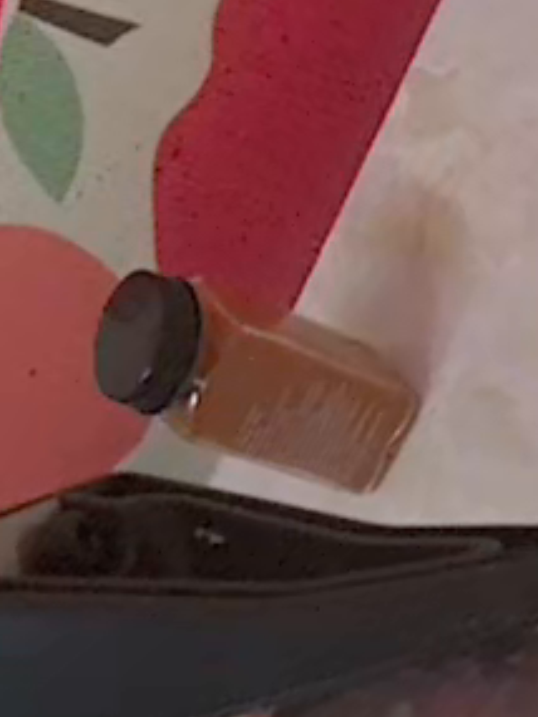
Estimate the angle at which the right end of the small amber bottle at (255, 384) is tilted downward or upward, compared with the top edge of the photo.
22 degrees down
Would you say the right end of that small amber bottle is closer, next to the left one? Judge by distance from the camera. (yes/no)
no
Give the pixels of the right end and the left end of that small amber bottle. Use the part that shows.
(405, 444) and (99, 322)
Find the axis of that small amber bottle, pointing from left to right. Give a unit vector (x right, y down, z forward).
(0.79, 0.30, 0.53)
